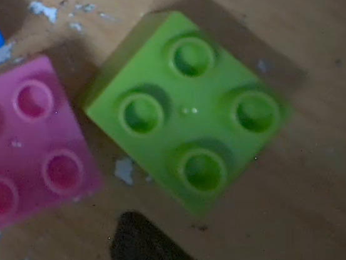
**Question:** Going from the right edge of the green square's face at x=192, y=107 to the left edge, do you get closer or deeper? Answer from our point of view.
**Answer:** closer

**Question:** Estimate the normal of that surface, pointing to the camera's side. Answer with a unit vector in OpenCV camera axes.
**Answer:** [0.35, 0.11, -0.93]

